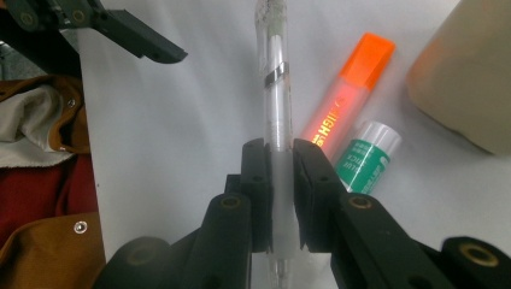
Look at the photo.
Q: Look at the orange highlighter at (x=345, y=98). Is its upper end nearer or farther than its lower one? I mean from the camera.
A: Farther.
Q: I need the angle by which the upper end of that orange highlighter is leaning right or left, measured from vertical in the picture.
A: 31° right.
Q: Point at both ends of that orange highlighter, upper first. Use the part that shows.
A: (x=381, y=37) and (x=313, y=152)
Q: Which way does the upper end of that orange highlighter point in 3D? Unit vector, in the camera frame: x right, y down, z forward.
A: (0.53, -0.83, 0.15)
